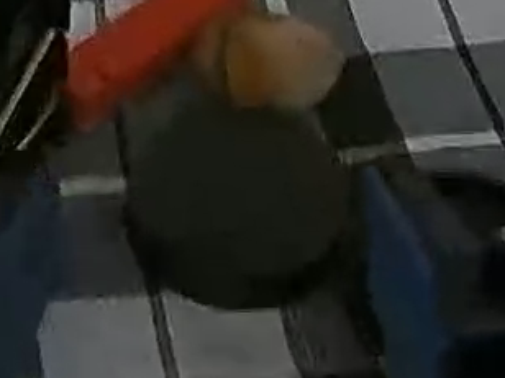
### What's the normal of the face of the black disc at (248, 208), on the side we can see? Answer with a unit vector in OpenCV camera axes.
x=0.06, y=-0.38, z=-0.92

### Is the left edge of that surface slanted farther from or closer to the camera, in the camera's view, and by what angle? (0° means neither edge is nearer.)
4 degrees closer.

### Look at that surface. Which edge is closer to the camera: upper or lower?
Lower.

